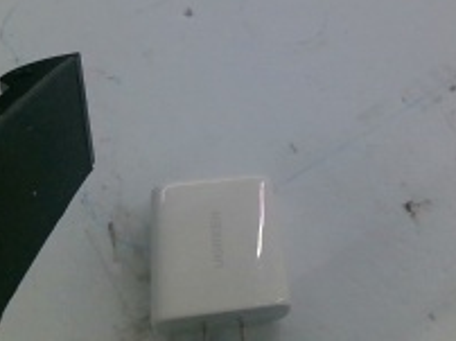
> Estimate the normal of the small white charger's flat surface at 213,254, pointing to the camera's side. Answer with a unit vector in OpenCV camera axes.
x=-0.02, y=-0.47, z=-0.88
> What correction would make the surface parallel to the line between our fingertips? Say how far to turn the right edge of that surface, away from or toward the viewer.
Turn it 3 deg toward the viewer.
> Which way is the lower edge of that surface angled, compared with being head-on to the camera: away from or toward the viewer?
Toward the viewer.
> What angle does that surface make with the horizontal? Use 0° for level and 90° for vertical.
2 deg.
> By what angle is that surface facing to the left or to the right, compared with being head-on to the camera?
3 deg to the left.
